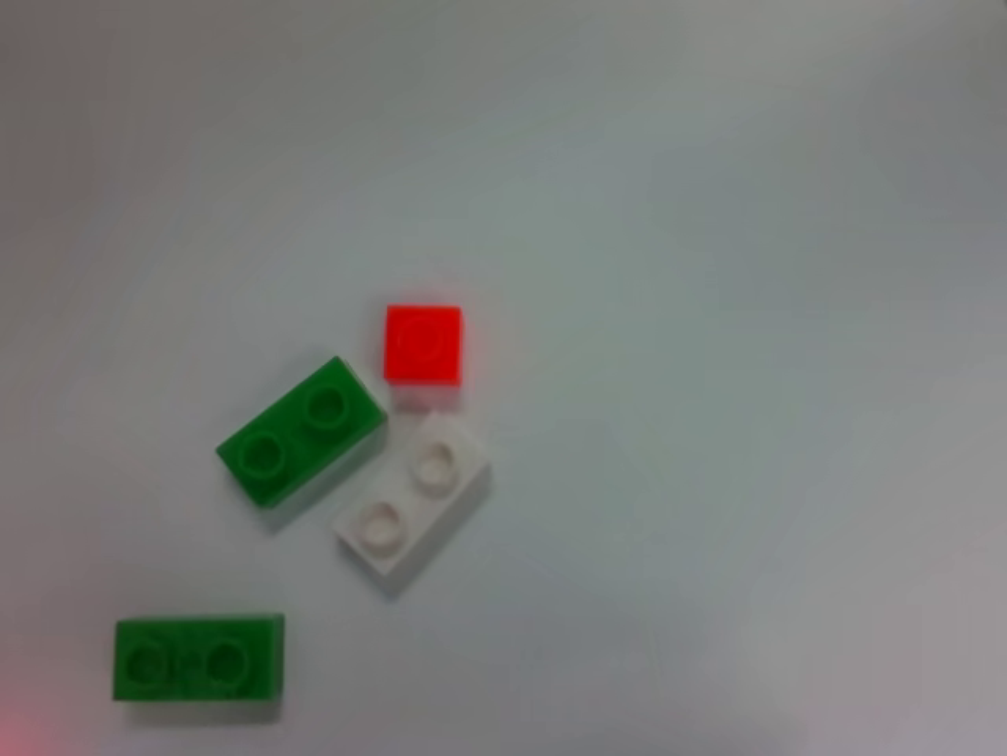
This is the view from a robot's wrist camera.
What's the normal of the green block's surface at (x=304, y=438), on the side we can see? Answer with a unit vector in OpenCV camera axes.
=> [-0.04, -0.14, -0.99]
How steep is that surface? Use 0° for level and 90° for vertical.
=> 1°
